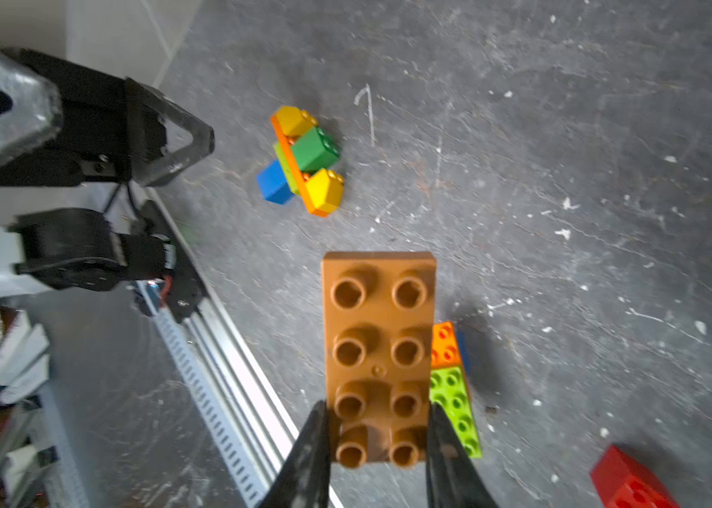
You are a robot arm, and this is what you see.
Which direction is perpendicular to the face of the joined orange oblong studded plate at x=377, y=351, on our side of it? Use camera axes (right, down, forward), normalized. [-0.03, 0.19, -0.98]
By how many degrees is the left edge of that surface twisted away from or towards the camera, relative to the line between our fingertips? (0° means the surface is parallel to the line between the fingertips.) towards the camera by 4°
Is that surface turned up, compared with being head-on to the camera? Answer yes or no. no
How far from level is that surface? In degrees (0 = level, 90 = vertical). 29°
